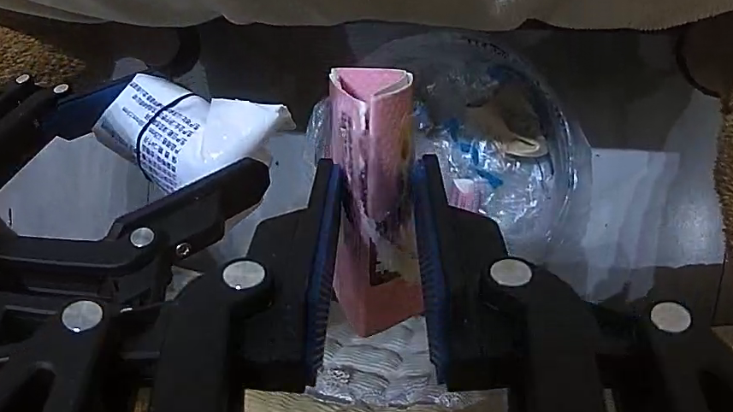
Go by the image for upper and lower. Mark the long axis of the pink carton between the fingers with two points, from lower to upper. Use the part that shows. (383,334) and (371,66)
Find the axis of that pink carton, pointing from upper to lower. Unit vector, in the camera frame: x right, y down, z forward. [0.05, 0.94, 0.34]
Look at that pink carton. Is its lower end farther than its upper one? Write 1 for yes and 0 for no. 1
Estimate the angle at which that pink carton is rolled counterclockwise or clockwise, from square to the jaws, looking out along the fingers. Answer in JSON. {"direction": "counterclockwise", "degrees": 3}
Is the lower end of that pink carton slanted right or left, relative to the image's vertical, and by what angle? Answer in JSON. {"direction": "right", "degrees": 3}
